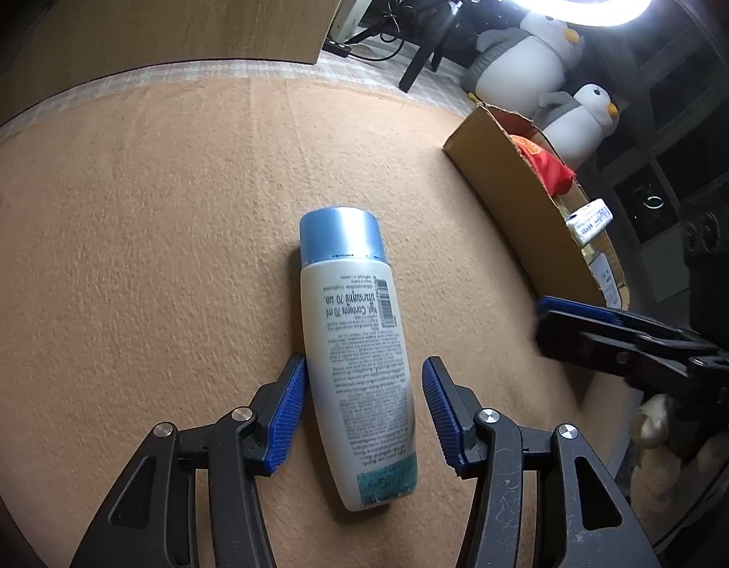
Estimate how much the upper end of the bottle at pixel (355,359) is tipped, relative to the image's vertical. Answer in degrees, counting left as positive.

8

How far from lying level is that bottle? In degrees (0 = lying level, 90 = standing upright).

5 degrees

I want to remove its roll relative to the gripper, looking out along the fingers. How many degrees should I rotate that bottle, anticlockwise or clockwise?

turn it 9 degrees clockwise

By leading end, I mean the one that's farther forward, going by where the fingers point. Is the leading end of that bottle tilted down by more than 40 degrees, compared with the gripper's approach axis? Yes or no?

no

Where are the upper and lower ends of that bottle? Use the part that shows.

(337,206) and (378,509)

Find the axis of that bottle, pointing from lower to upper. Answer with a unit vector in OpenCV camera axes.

x=-0.13, y=-0.96, z=0.26

